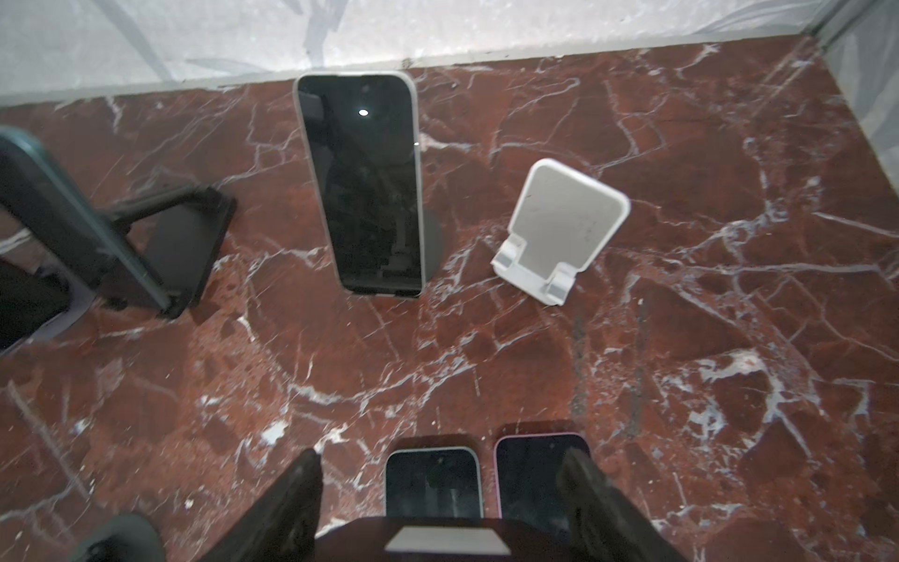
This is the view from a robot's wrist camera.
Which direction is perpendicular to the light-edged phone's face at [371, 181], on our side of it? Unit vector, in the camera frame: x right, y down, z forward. [-0.08, 0.59, -0.81]
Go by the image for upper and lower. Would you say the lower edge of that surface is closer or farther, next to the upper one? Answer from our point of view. Farther
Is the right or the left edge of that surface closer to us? The right edge
